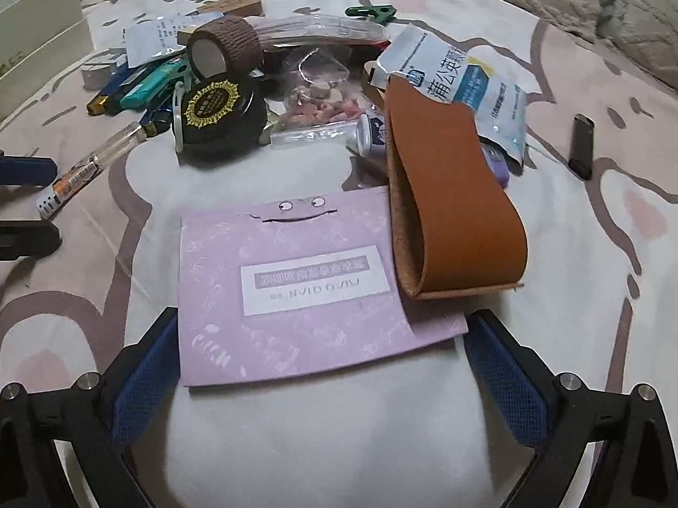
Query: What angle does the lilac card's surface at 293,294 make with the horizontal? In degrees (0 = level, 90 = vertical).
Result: 1°
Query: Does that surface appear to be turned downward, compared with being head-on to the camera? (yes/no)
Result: No
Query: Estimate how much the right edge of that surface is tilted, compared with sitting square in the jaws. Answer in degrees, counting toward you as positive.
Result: -1
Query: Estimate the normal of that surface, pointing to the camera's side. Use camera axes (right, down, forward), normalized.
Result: x=0.04, y=-0.50, z=-0.87
